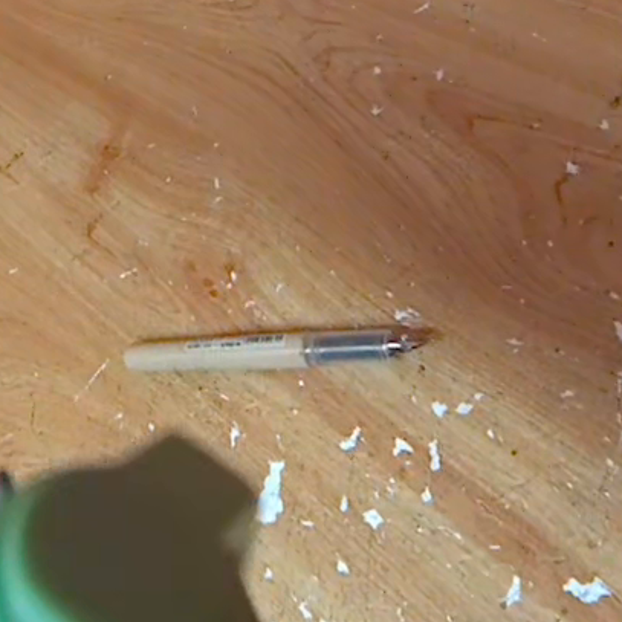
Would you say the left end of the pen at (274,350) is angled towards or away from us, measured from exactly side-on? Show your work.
Ends: left (124,359); right (429,340)
Axis, right to left (right, down, forward): x=-0.89, y=0.09, z=0.44
Result: away

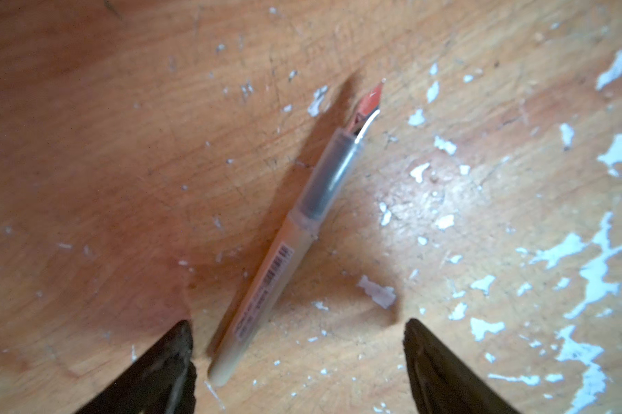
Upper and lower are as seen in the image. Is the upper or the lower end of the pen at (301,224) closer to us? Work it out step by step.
Ends: upper (383,82); lower (211,382)
Axis, lower to upper (right, down, forward): x=0.50, y=-0.83, z=-0.25
Result: upper

